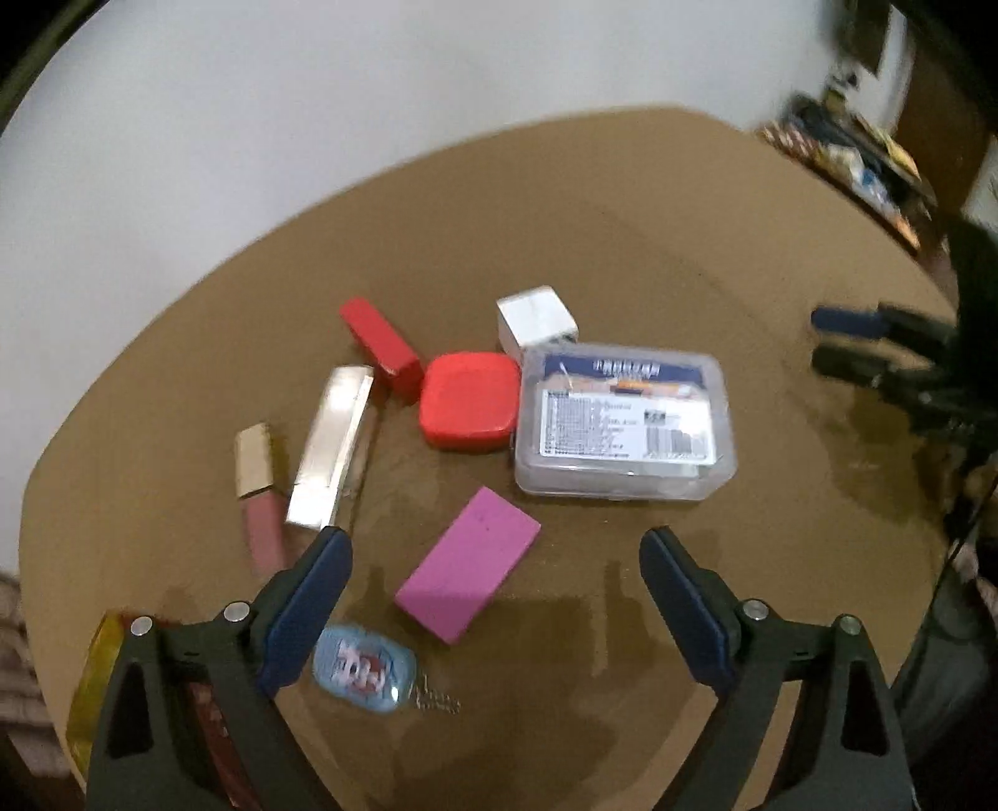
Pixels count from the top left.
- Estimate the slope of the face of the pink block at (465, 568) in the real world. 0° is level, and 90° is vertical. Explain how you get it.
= Normal (right, down, forward): (-0.03, -0.45, -0.89)
Up: (-0.06, -0.48, -0.88)
Result: 2°
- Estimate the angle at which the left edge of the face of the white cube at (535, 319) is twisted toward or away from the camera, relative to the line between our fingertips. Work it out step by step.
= Normal (right, down, forward): (-0.11, -0.50, -0.86)
Line between the fingertips: (1.00, 0.01, 0.02)
Result: Away by 7°
